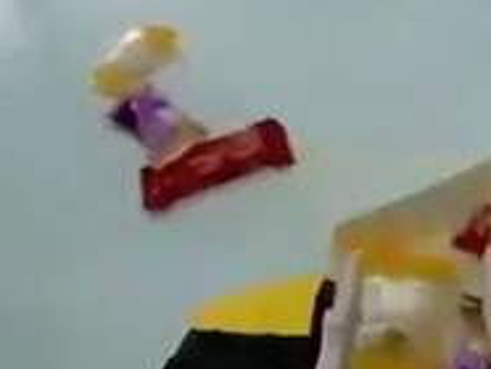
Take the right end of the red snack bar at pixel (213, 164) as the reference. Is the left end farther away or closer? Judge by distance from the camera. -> Farther away
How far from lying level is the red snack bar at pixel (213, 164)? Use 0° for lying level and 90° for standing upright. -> 5 degrees
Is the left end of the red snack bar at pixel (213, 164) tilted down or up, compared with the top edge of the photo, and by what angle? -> Down by 22 degrees
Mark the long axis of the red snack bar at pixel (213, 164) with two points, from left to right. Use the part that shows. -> (139, 193) and (286, 134)
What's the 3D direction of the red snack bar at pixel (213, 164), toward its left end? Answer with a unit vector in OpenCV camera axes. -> x=-0.90, y=0.37, z=0.21
